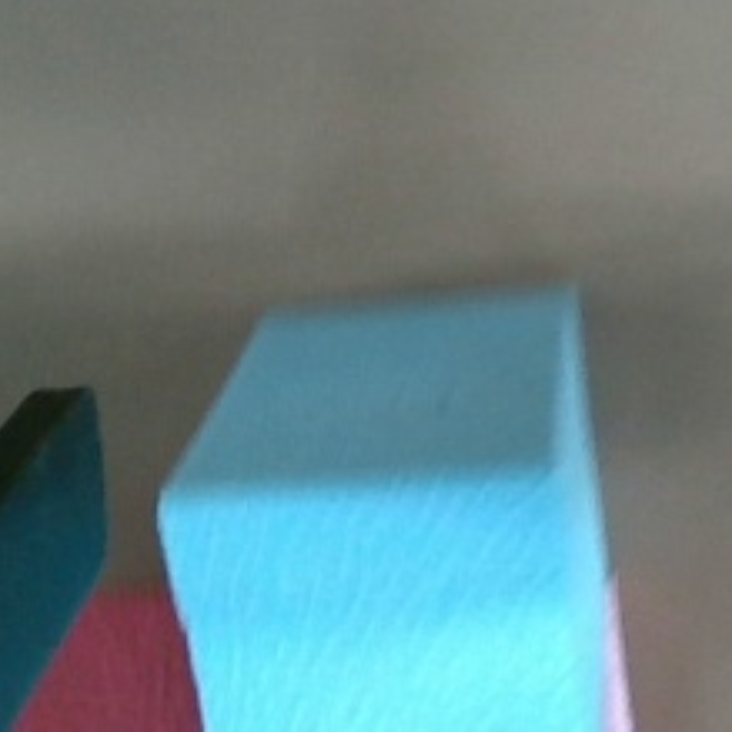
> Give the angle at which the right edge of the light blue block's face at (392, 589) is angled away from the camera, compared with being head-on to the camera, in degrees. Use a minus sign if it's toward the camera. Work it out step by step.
Normal (right, down, forward): x=-0.14, y=0.47, z=-0.87
Result: -8
